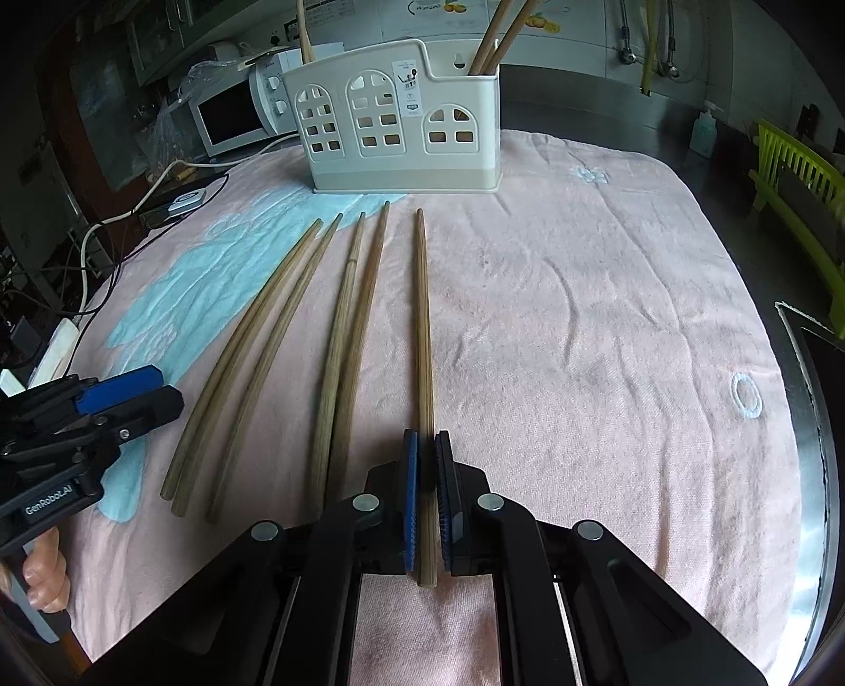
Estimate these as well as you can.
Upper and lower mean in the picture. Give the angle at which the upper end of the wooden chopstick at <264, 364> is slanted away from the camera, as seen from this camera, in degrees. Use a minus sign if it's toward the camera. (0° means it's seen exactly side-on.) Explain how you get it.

Ends: upper <341, 214>; lower <211, 522>
Axis, lower to upper (right, down, forward): x=0.13, y=-0.79, z=0.59
Result: 33

